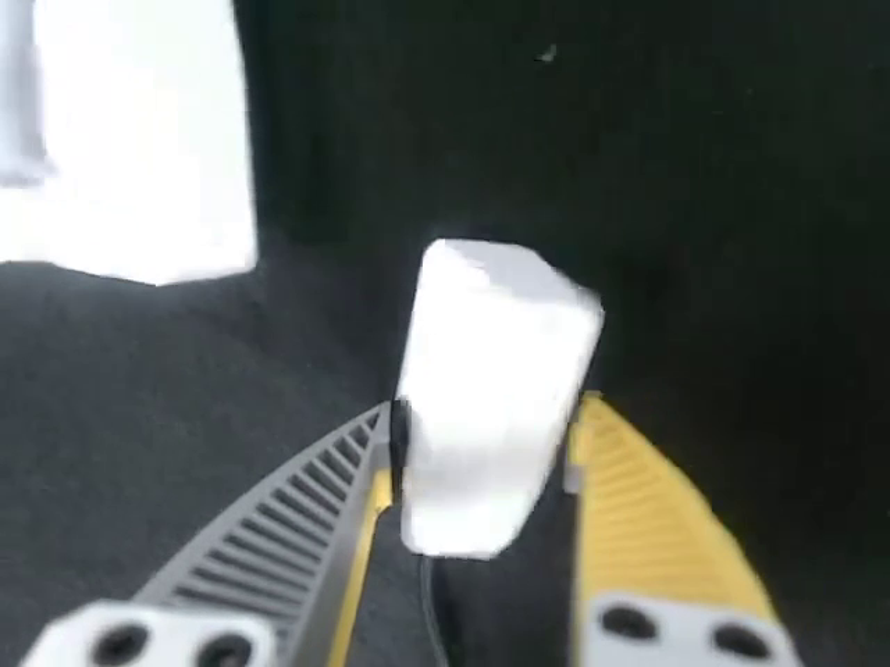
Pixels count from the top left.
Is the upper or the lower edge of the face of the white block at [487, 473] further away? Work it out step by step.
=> Normal (right, down, forward): (0.00, 0.47, -0.88)
Result: Lower.
